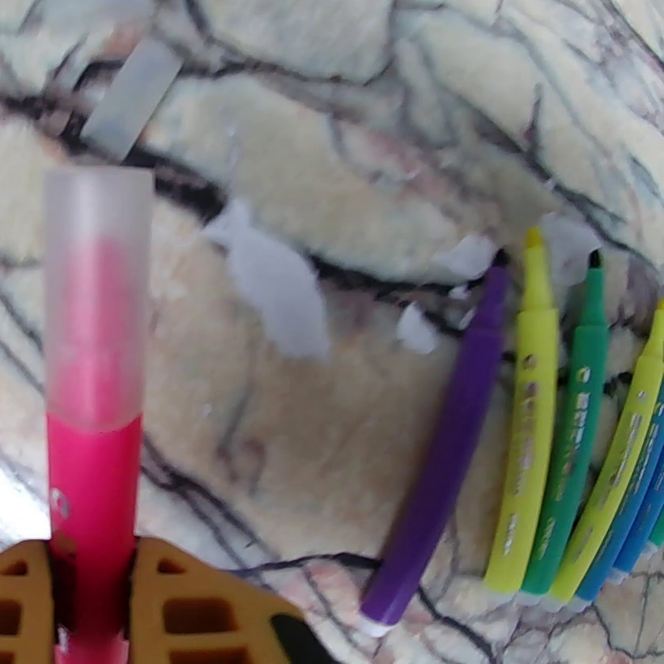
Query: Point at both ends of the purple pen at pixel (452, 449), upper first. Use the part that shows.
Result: (502, 251) and (365, 633)
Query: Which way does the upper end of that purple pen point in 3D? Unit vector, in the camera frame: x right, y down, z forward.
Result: [0.29, -0.95, 0.09]
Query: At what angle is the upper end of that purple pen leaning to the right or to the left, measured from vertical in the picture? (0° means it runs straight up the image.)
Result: 20° right
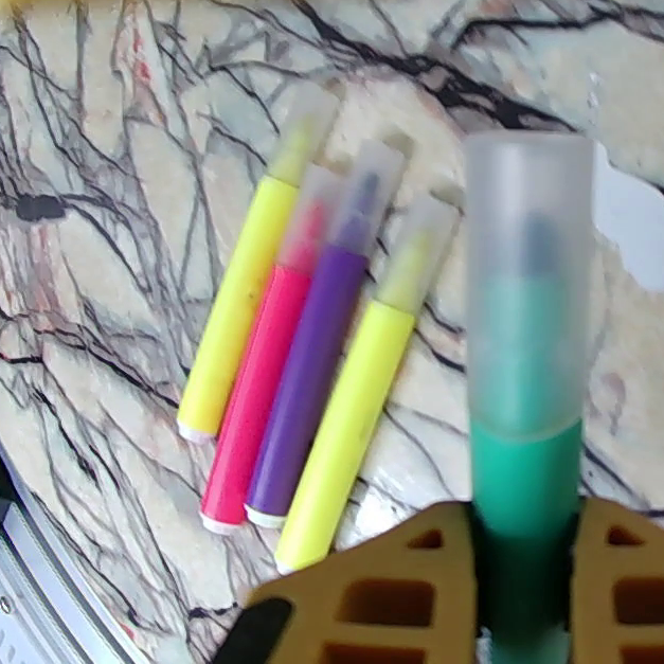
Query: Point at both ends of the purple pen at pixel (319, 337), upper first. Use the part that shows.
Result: (386, 144) and (262, 526)
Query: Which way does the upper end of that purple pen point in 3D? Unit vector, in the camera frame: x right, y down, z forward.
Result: [0.32, -0.94, -0.05]
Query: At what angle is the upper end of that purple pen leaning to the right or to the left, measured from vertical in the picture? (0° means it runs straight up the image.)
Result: 18° right
